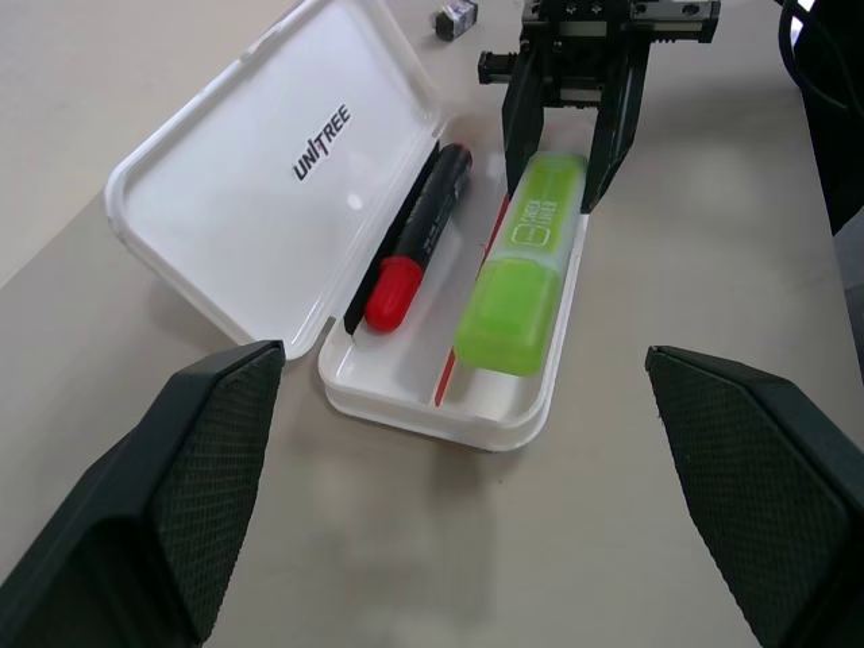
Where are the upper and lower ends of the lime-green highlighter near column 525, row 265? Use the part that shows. column 561, row 152 and column 491, row 372
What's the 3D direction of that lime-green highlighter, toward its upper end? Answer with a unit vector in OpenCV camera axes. x=0.32, y=-0.74, z=0.59
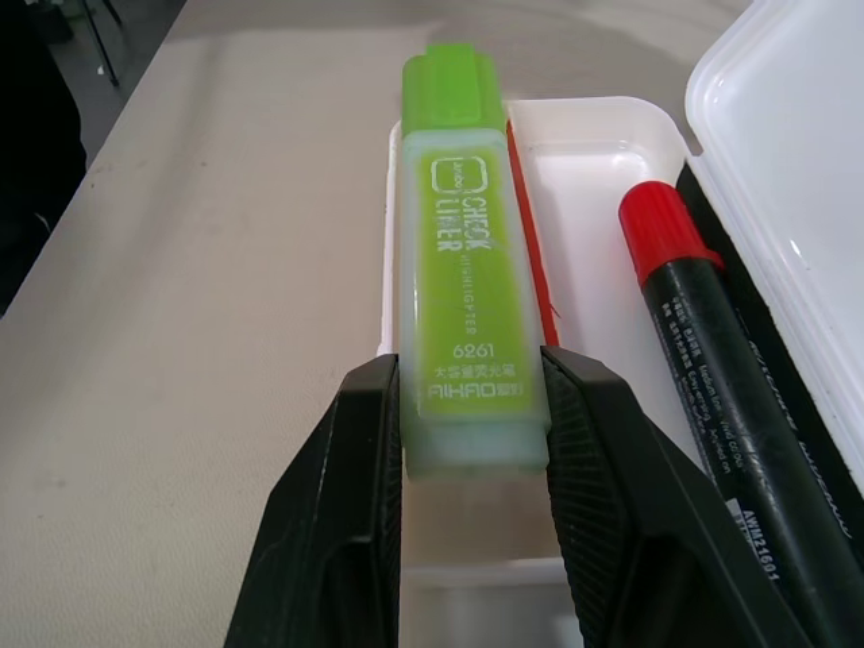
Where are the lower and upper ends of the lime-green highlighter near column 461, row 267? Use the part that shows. column 474, row 475 and column 447, row 44
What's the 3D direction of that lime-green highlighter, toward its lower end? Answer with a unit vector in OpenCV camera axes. x=0.02, y=0.86, z=-0.51
